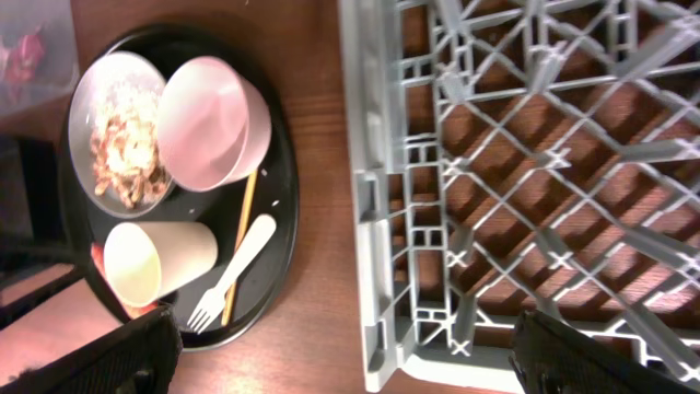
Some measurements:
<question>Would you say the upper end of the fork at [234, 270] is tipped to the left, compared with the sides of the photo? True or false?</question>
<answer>False.</answer>
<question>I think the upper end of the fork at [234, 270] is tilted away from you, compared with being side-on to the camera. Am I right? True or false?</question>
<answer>False.</answer>
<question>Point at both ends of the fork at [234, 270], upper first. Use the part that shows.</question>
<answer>[271, 216] and [192, 330]</answer>
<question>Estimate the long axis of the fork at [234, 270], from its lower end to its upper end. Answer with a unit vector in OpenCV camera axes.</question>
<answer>(0.58, -0.75, -0.31)</answer>
